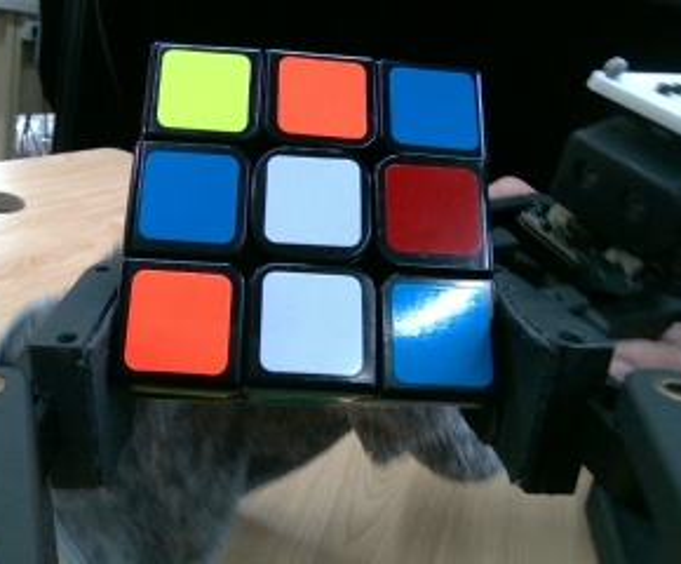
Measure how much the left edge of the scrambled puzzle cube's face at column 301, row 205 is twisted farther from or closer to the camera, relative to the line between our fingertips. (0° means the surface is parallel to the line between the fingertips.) farther by 1°
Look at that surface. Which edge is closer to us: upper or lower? lower
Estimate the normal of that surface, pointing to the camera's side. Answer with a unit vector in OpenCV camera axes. (0.18, -0.21, -0.96)
